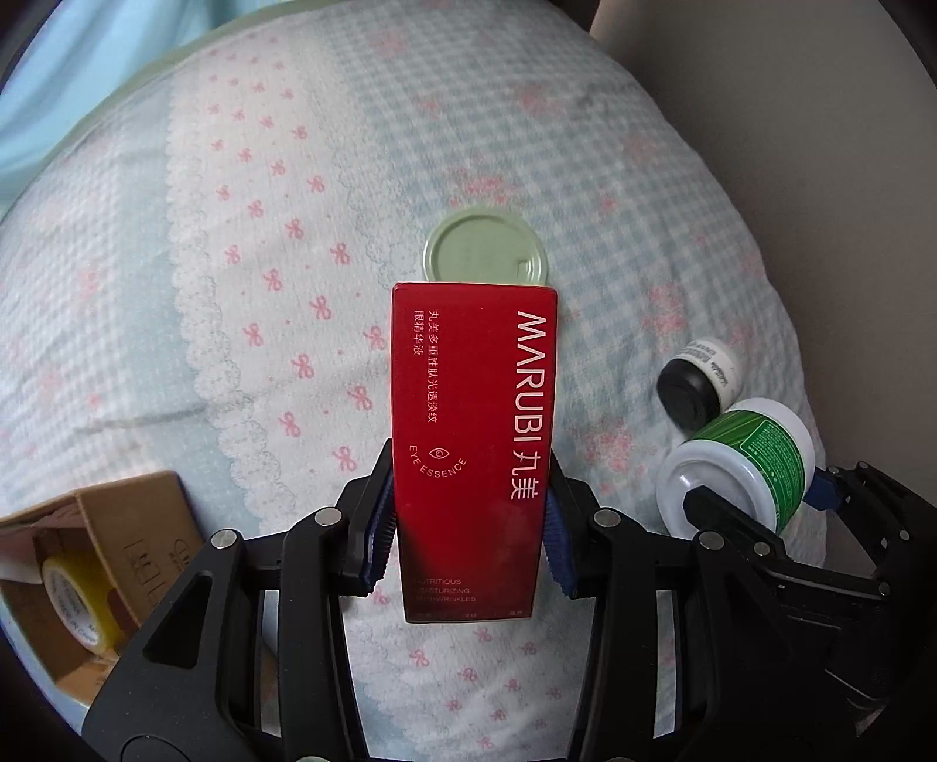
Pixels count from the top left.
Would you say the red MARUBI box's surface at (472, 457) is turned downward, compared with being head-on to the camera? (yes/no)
Yes
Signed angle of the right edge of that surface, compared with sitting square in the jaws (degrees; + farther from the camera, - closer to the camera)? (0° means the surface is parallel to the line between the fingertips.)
1
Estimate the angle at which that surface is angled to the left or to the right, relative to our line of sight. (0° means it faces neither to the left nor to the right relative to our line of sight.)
Right by 2°
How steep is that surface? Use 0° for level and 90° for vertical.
14°
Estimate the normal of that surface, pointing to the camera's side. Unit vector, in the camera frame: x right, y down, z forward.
(0.03, 0.14, -0.99)
